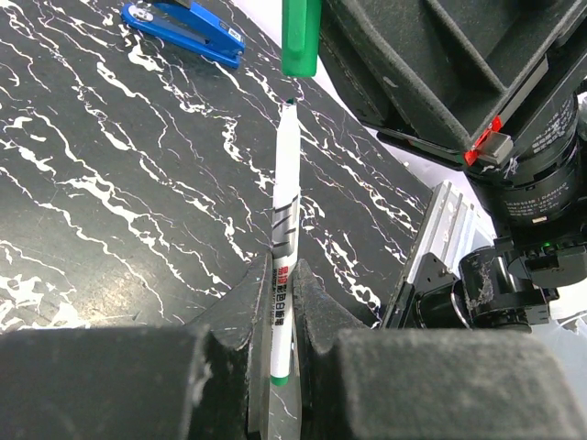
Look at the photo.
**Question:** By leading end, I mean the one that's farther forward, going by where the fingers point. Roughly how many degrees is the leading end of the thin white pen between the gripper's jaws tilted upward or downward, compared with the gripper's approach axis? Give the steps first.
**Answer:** Ends: upper [291, 100]; lower [279, 385]
Axis, lower to upper (right, down, forward): x=0.04, y=-0.91, z=-0.41
Fingers: x=0.00, y=-0.76, z=0.65
Result: 65 degrees upward.

